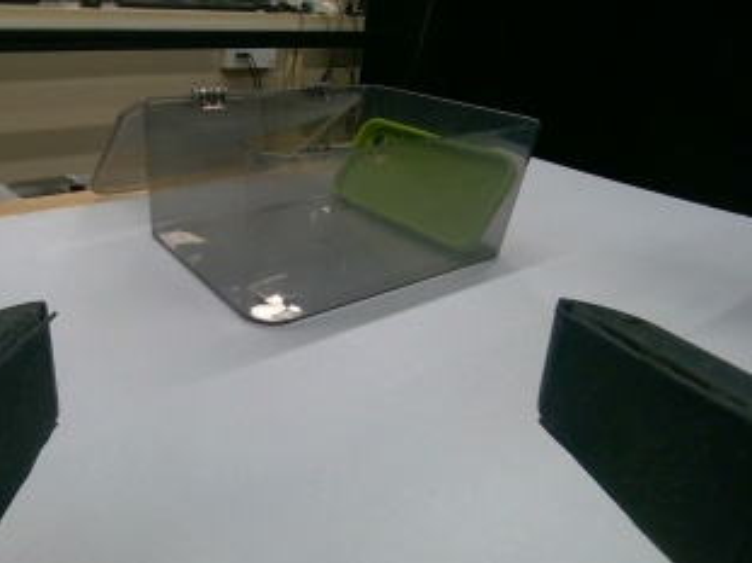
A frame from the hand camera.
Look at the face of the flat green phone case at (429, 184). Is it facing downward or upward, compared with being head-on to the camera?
Down.

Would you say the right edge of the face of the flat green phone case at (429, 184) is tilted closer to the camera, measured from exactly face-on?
No.

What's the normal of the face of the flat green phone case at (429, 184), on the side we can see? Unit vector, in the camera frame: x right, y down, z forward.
(0.68, 0.43, -0.59)

